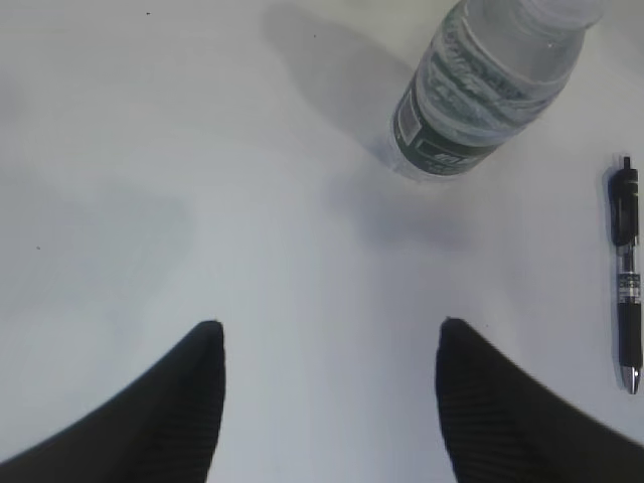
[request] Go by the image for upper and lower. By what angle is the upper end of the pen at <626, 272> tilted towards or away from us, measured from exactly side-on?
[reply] Away by 4 degrees
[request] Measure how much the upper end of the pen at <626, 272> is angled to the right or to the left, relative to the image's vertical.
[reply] Left by 3 degrees
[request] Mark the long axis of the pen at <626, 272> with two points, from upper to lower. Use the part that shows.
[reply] <621, 157> and <632, 393>
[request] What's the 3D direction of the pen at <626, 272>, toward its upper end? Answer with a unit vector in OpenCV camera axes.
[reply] (0.04, -0.99, 0.12)
